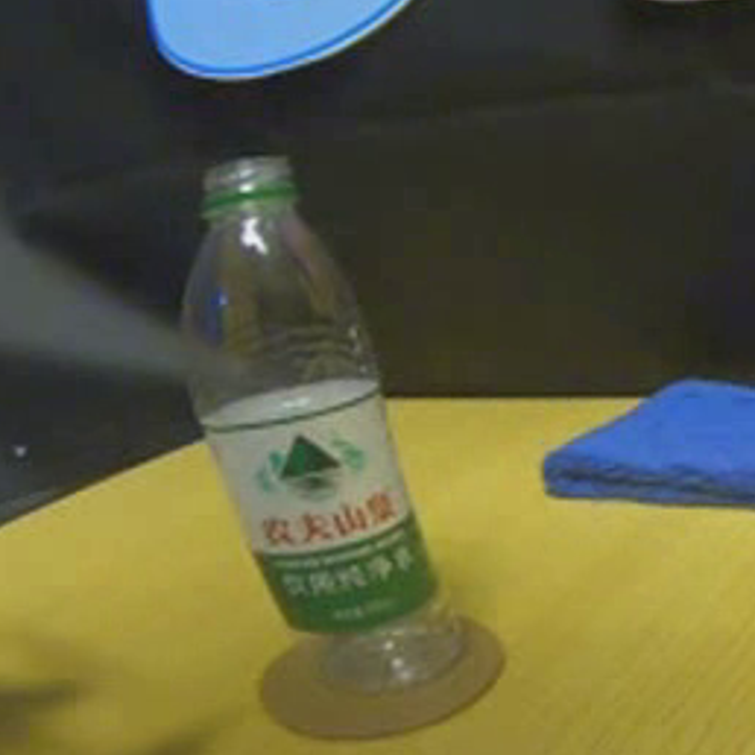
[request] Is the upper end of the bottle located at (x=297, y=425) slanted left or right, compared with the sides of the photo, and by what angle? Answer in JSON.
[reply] {"direction": "left", "degrees": 17}
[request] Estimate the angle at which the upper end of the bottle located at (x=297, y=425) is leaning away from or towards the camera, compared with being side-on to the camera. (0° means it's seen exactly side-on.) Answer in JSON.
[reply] {"direction": "towards", "degrees": 12}
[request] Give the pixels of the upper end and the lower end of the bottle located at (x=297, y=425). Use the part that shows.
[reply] (x=246, y=156) and (x=405, y=689)
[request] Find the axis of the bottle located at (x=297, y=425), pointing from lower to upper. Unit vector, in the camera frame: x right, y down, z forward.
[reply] x=-0.26, y=-0.95, z=-0.16
